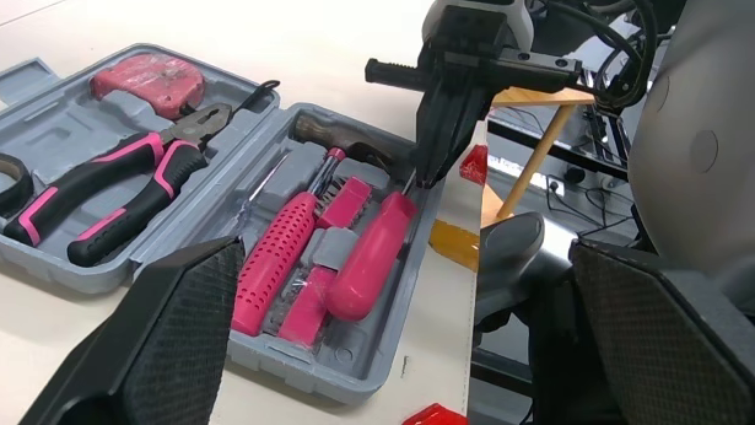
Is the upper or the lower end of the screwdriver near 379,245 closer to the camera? Lower.
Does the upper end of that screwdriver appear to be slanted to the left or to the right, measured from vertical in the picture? Right.
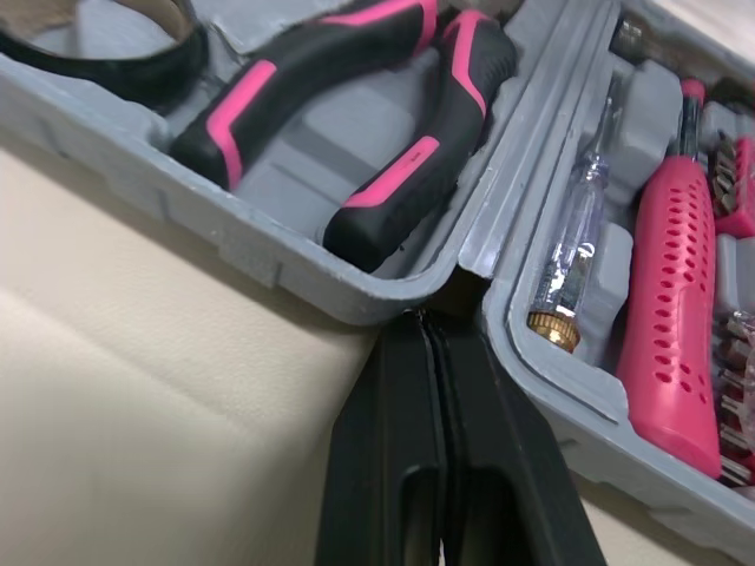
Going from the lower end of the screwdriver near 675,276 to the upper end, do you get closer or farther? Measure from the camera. Farther.
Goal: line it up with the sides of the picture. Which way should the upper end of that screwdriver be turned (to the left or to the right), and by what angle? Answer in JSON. {"turn": "left", "degrees": 4}
